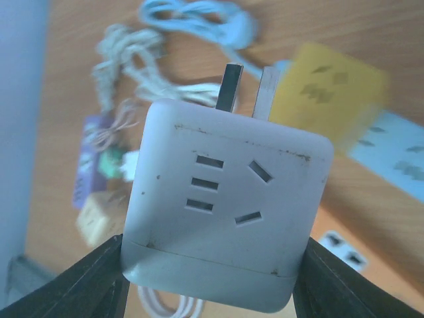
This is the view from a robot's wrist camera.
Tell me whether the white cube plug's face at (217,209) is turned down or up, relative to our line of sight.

Down

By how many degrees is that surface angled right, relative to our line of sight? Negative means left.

1

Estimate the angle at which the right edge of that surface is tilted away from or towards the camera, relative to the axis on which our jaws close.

0°

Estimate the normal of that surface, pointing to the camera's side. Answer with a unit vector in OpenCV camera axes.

[0.00, 0.10, -0.99]

